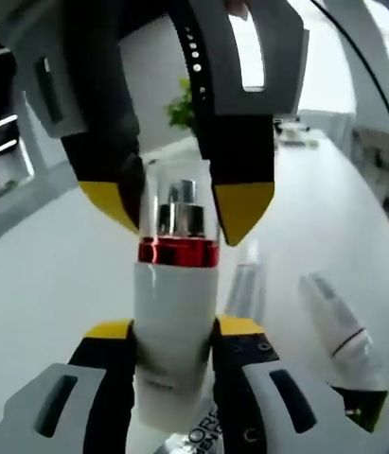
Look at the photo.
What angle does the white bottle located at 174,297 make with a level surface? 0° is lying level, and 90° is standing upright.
49°

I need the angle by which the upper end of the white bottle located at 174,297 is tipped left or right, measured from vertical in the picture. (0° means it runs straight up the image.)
3° right

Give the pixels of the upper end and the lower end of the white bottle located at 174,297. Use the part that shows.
180,160 and 165,431

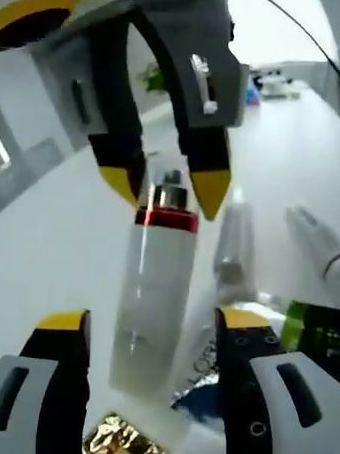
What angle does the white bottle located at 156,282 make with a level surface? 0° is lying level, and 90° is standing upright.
37°

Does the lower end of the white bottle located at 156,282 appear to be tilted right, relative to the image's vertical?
no

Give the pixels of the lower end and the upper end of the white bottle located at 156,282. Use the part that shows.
137,398 and 171,163

